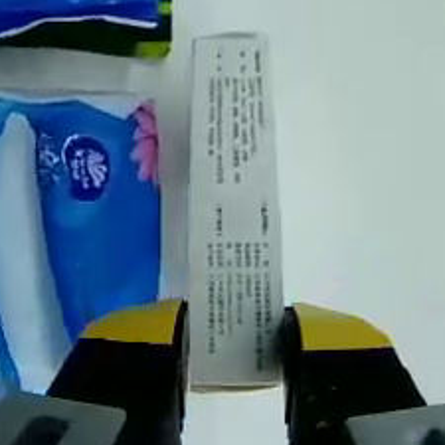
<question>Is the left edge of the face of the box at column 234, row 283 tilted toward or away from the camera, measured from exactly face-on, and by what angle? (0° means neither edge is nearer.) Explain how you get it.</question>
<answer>Normal (right, down, forward): x=0.04, y=-0.20, z=-0.98
Result: 4° toward the camera</answer>
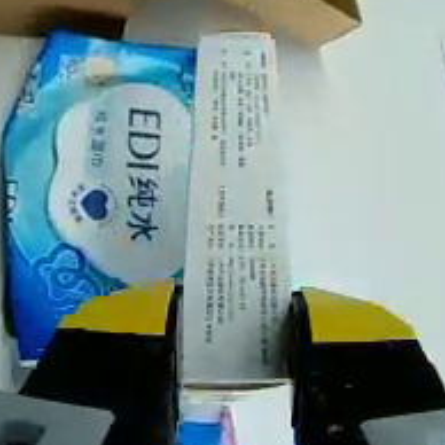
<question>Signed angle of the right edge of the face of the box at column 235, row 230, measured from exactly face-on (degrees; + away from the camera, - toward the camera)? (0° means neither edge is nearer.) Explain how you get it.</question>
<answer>Normal (right, down, forward): x=0.01, y=-0.35, z=-0.93
Result: 2</answer>
